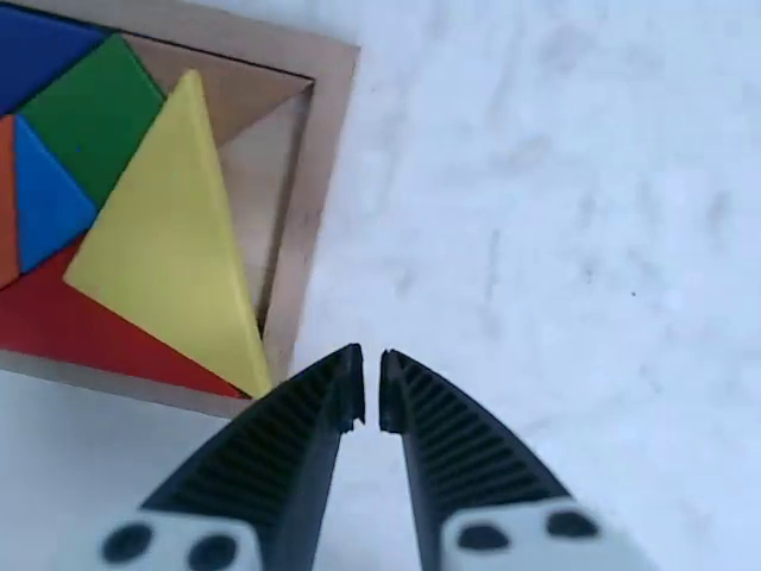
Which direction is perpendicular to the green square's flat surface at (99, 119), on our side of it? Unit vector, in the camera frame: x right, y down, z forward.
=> [-0.08, 0.39, -0.91]
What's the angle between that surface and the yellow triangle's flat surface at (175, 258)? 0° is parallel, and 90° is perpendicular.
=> 4 deg.
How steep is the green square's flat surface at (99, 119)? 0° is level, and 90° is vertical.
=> 2 deg.
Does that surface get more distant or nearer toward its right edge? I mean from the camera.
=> Nearer.
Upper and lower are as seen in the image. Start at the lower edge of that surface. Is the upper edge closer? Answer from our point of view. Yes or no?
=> Yes.
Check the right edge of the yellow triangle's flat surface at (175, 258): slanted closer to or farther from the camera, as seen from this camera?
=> Closer to the camera.
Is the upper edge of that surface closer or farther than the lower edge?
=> Closer.
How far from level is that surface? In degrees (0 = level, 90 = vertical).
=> 4 deg.
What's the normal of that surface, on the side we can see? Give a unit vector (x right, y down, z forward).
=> [-0.13, 0.44, -0.89]
